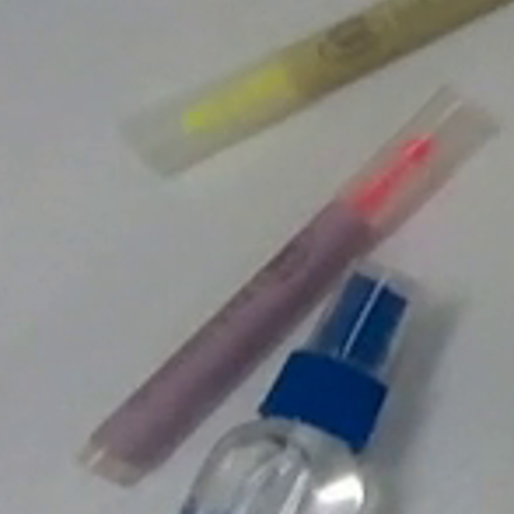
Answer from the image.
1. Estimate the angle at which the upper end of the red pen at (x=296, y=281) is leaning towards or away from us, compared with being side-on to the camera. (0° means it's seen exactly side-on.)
away by 6°
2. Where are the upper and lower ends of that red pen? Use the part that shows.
(x=475, y=101) and (x=101, y=477)
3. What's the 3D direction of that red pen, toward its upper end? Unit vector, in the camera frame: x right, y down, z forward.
[0.66, -0.74, 0.10]
